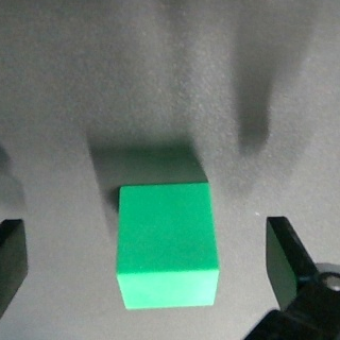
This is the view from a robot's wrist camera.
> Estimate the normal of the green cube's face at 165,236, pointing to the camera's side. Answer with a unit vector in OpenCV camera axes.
(-0.03, -0.57, -0.82)
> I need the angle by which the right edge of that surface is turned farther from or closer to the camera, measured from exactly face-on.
closer to the camera by 2°
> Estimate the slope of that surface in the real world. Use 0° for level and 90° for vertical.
90°
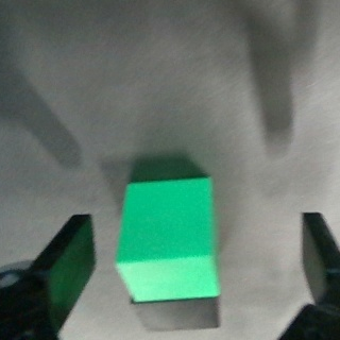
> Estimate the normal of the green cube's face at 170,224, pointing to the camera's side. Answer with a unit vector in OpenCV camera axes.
(-0.15, -0.67, -0.73)
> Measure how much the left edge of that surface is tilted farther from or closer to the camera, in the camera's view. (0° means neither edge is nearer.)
farther from the camera by 11°
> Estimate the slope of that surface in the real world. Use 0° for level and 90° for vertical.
86°
